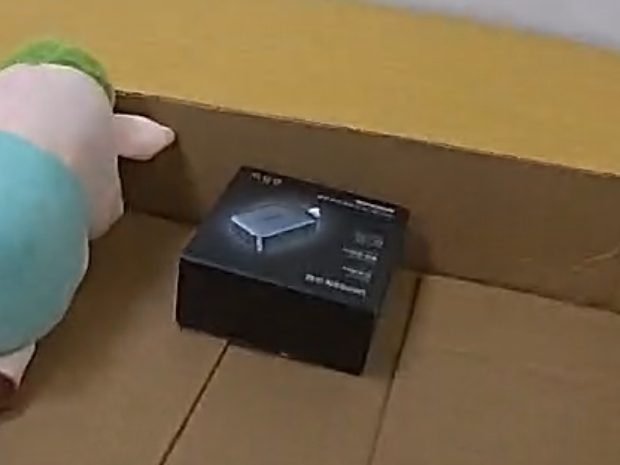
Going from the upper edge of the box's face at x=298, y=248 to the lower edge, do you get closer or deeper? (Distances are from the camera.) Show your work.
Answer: Normal (right, down, forward): (0.13, -0.80, -0.58)
Result: closer
